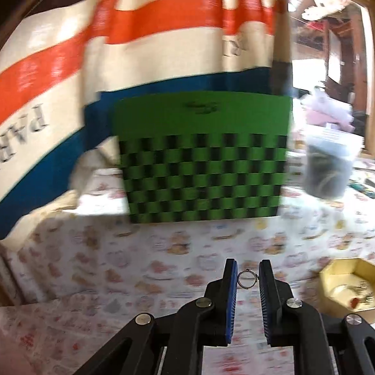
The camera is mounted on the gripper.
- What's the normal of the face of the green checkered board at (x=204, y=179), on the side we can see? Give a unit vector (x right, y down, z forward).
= x=-0.06, y=0.38, z=-0.92
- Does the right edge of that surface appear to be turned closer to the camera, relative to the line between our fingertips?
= No
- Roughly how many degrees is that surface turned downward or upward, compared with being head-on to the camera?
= Down by 20°
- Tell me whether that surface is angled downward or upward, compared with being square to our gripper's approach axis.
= Down
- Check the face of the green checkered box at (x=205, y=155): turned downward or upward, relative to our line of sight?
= Down
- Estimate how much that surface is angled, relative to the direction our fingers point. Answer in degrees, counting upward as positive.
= -15
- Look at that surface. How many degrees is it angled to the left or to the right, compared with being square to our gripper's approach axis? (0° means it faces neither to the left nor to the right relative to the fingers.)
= Right by 11°
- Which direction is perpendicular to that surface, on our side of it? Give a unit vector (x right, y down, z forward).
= x=-0.06, y=0.38, z=-0.92
